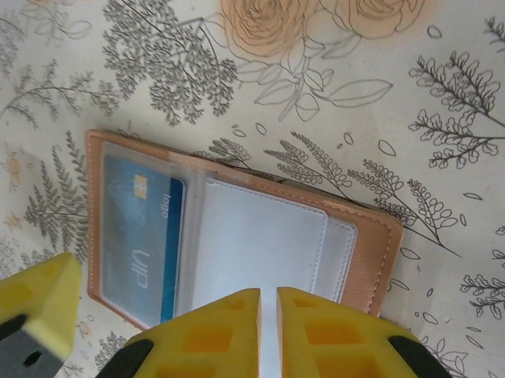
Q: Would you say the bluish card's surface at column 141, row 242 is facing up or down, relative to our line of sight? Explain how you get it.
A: Normal (right, down, forward): x=-0.51, y=0.18, z=-0.84
Result: down
